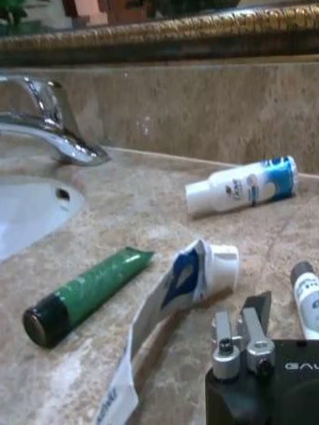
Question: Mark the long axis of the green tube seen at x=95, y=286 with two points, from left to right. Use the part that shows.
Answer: x=28, y=336 and x=149, y=246

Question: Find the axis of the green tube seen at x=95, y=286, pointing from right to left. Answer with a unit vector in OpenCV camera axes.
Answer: [-0.66, 0.35, -0.67]

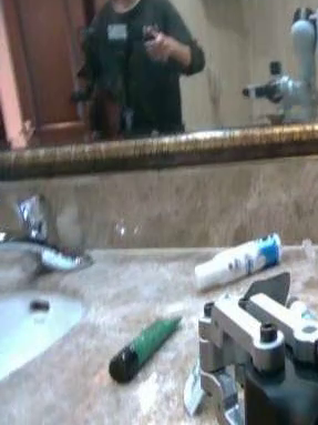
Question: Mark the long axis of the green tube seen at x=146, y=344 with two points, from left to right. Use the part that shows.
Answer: x=111, y=377 and x=178, y=314

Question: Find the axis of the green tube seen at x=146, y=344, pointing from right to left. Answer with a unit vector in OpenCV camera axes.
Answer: [-0.57, 0.19, -0.80]

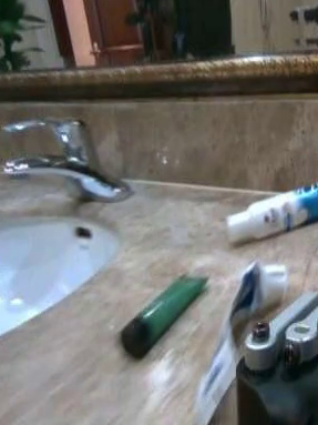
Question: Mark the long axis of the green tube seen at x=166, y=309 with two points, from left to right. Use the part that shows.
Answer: x=124, y=349 and x=204, y=273

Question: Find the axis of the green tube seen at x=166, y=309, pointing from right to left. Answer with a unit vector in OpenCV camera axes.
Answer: [-0.64, 0.30, -0.70]

